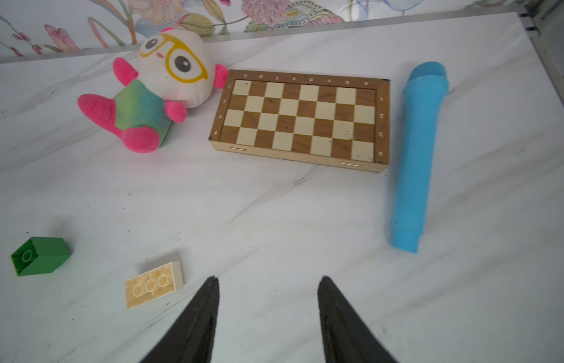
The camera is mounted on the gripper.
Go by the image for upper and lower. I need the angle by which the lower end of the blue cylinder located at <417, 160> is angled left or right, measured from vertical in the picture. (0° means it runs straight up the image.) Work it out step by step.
Ends: lower <403, 249>; upper <431, 61>
Result: 8 degrees left
